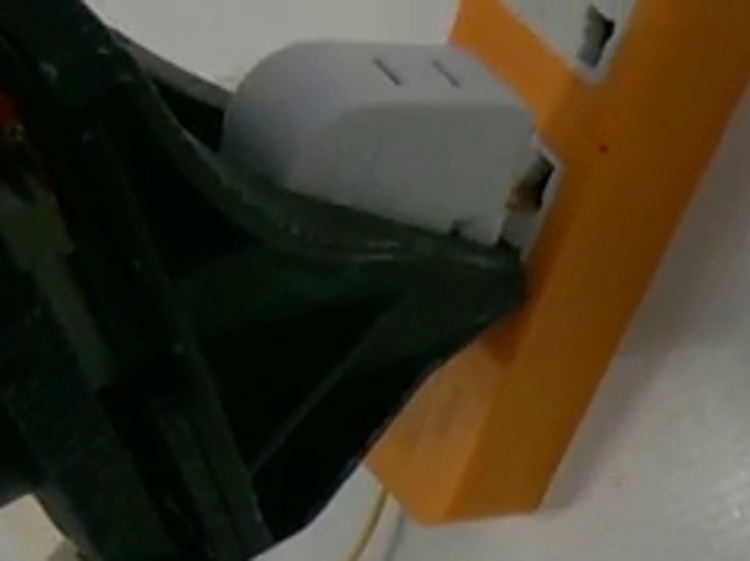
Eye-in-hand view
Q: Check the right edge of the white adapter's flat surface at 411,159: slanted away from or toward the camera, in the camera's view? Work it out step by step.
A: Normal (right, down, forward): x=0.55, y=0.54, z=-0.64
Result: away from the camera
